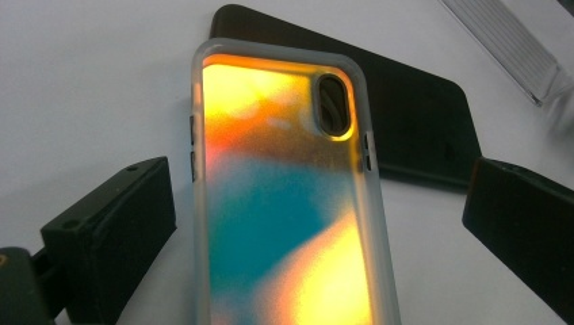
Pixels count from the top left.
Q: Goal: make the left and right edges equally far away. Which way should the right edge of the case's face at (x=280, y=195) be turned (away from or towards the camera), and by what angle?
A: turn it towards the camera by 19°
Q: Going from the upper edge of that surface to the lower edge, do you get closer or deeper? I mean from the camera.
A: closer
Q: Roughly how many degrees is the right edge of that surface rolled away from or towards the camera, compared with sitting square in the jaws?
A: away by 20°
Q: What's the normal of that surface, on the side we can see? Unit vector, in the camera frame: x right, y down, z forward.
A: (0.33, -0.28, -0.90)
